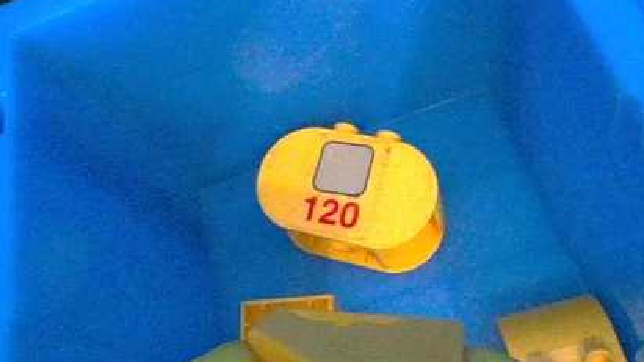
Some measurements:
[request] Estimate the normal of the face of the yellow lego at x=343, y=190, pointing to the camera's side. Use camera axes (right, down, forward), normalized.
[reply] [-0.25, -0.35, -0.90]
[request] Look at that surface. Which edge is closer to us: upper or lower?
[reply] The lower edge
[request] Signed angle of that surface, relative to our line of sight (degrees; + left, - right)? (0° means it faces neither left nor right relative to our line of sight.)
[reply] 13
